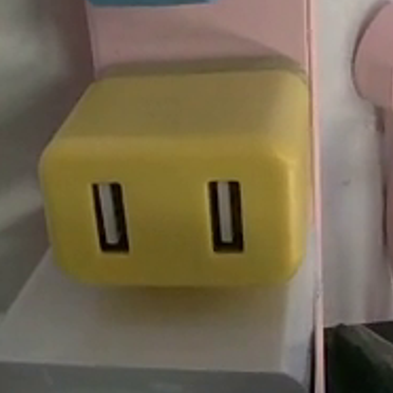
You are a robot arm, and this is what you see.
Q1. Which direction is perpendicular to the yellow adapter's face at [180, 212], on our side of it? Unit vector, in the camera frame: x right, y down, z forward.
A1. [-0.15, 0.38, -0.91]

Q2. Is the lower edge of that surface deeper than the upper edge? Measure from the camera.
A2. Yep

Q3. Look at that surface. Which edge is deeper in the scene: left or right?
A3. Left

